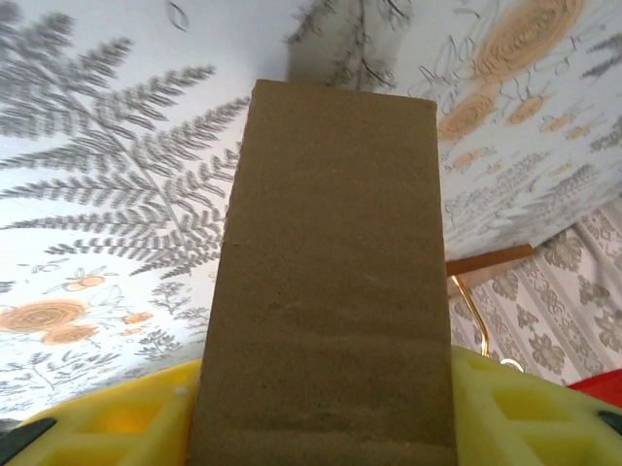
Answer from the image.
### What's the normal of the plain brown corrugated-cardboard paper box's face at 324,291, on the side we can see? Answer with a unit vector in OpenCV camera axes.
x=0.07, y=-0.35, z=-0.94

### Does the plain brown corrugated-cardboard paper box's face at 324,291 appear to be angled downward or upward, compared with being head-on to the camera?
up

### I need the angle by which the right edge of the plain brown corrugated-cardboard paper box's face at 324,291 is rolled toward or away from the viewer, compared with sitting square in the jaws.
away by 6 degrees

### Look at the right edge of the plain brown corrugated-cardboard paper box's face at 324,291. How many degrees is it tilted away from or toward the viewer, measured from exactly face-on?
away by 6 degrees

